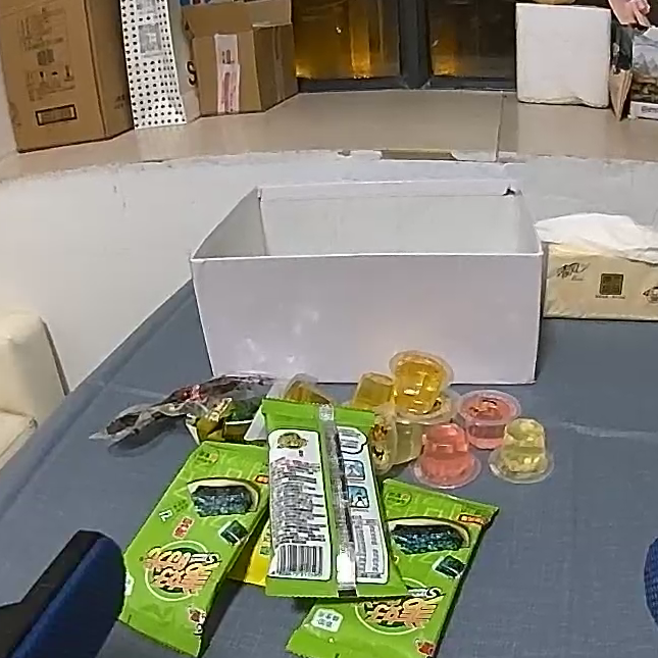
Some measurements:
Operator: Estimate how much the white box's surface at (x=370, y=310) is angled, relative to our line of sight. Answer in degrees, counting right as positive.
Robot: -7
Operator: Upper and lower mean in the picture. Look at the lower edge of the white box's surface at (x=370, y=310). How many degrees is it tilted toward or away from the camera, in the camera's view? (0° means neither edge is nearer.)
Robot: away from the camera by 29°
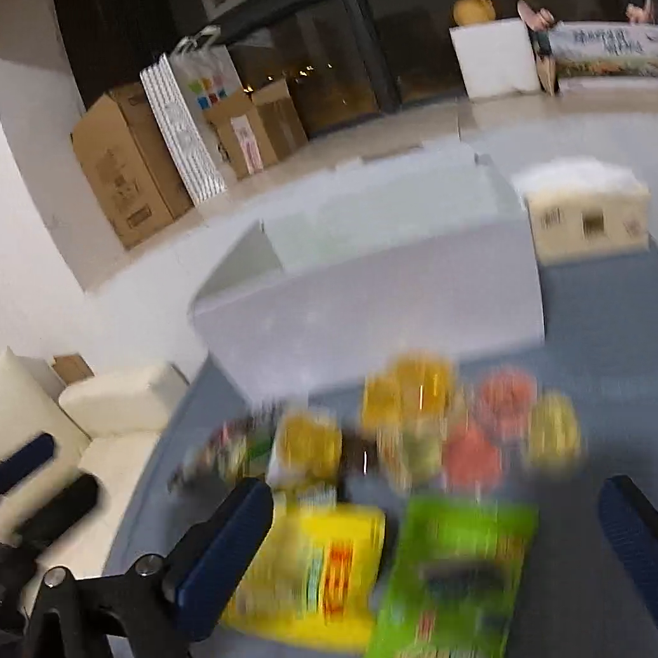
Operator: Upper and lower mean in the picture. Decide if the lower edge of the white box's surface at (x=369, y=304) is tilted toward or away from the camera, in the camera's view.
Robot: away from the camera
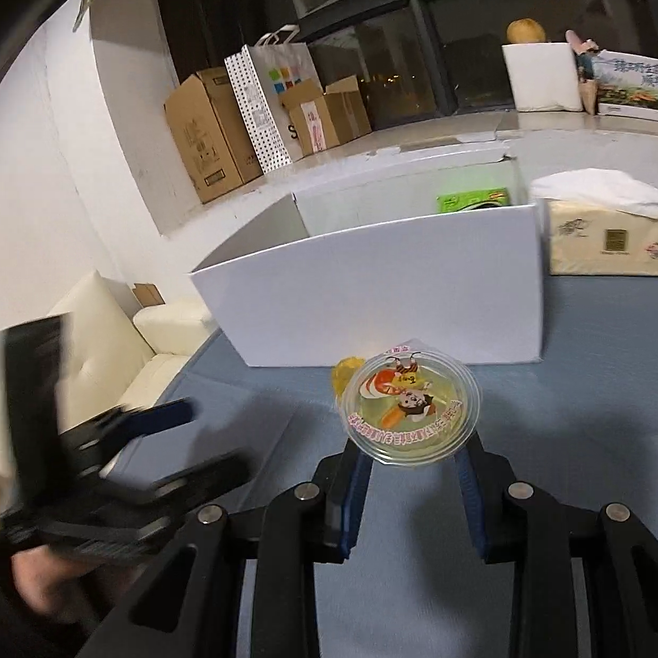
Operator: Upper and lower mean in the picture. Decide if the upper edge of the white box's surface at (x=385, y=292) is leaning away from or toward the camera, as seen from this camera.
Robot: toward the camera
